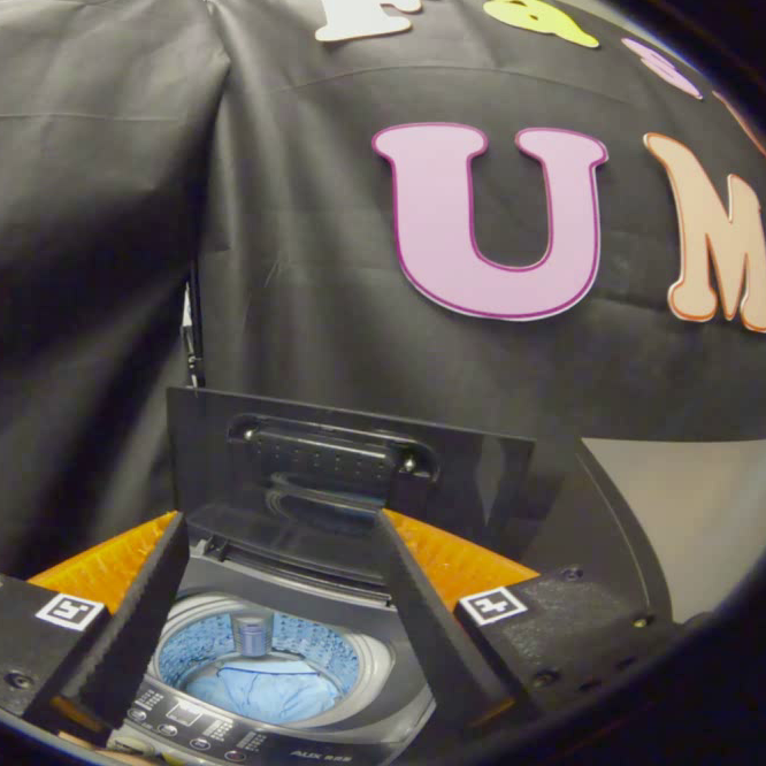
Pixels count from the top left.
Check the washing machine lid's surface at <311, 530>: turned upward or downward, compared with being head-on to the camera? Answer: Down.
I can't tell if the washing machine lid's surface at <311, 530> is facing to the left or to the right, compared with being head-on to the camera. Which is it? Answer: Left.
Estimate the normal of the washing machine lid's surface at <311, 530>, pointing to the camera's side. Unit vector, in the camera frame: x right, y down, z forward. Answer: (-0.14, 0.18, -0.97)
